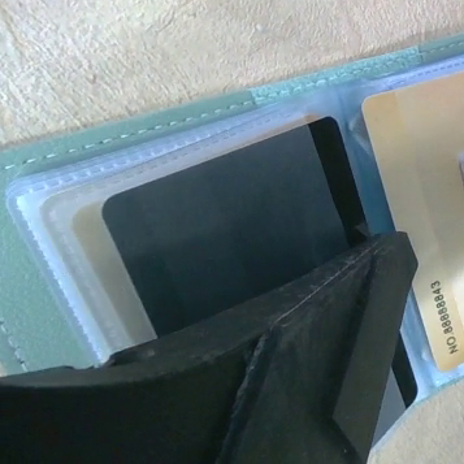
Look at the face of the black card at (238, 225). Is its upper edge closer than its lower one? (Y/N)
Y
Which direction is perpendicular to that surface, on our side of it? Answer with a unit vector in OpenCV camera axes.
x=0.11, y=0.23, z=-0.97
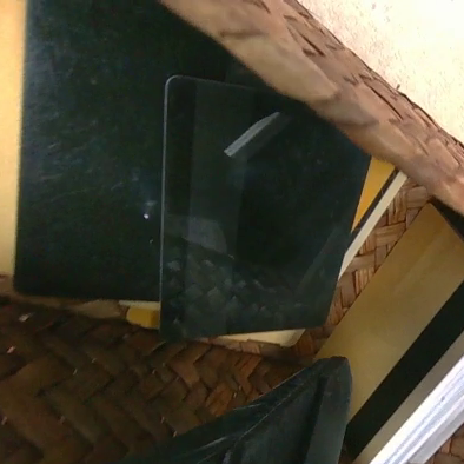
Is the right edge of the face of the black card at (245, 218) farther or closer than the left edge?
Farther
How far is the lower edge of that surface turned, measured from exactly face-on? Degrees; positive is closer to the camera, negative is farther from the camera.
-32
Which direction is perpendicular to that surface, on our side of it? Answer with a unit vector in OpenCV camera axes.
x=0.15, y=0.54, z=-0.83
